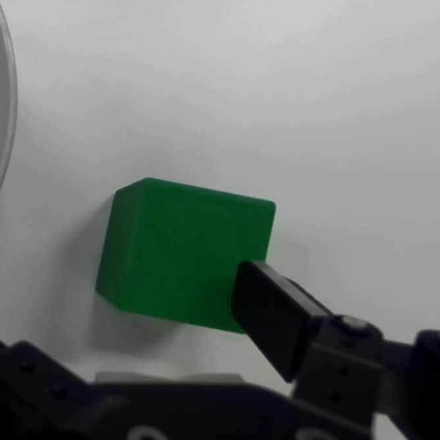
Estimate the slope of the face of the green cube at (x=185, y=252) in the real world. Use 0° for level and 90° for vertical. 4 degrees.
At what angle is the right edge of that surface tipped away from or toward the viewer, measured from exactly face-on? 14 degrees away from the viewer.
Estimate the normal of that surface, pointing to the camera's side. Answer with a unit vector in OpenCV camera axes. x=0.31, y=-0.01, z=-0.95
